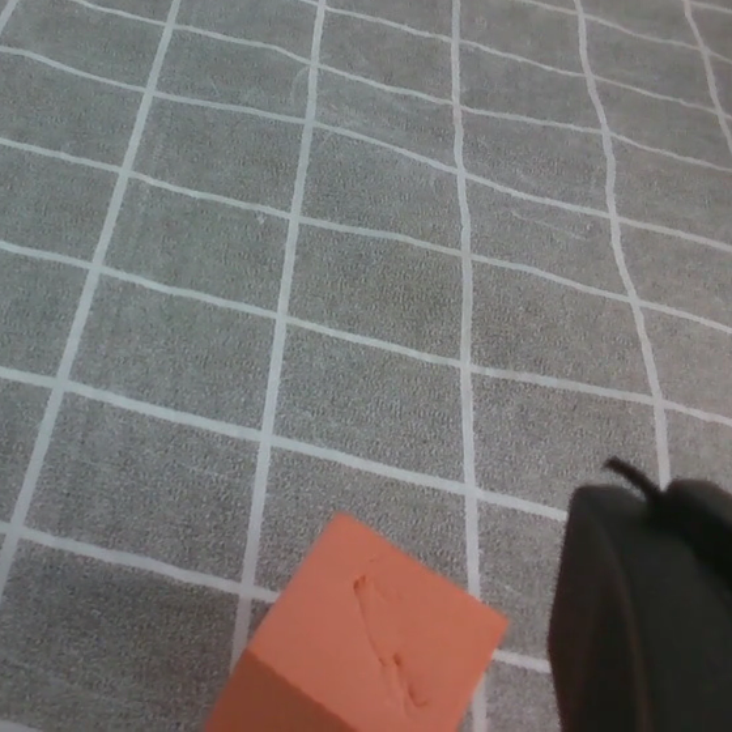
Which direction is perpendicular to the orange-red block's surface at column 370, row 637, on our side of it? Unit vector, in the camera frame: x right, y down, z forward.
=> (0.29, -0.65, -0.70)
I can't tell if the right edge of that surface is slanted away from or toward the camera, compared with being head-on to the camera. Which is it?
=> away from the camera
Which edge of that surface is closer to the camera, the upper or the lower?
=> the lower edge
